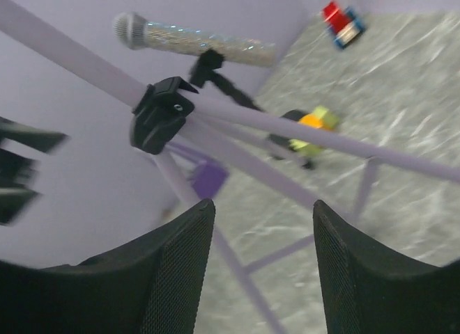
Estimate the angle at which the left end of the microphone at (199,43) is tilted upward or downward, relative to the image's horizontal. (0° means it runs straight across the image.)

upward by 11 degrees

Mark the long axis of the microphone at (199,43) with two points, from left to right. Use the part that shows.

(113,27) and (275,57)

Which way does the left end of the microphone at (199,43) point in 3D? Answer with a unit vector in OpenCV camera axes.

x=-0.99, y=-0.10, z=-0.09

